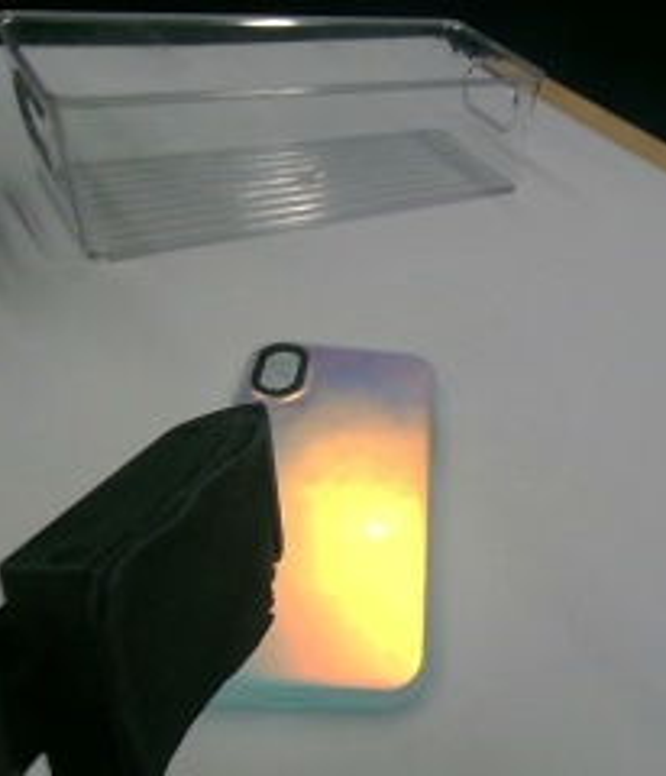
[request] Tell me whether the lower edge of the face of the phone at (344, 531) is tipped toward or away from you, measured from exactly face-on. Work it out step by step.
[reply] Normal (right, down, forward): (0.03, -0.74, -0.67)
Result: Toward me
